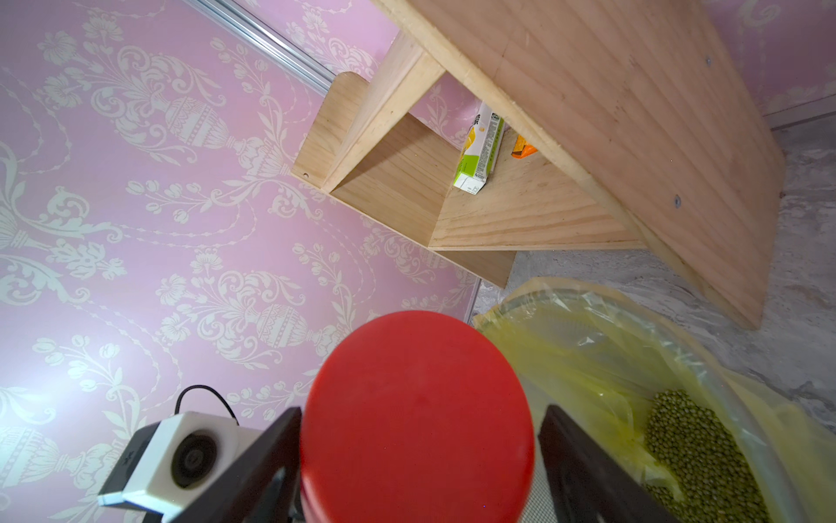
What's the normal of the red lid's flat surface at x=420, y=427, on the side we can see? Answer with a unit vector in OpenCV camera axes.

(0.07, -0.64, -0.77)

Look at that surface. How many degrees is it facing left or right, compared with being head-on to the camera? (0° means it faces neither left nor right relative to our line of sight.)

right by 5 deg

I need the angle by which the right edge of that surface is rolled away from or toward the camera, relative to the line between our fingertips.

away by 4 deg

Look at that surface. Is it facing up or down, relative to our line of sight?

up

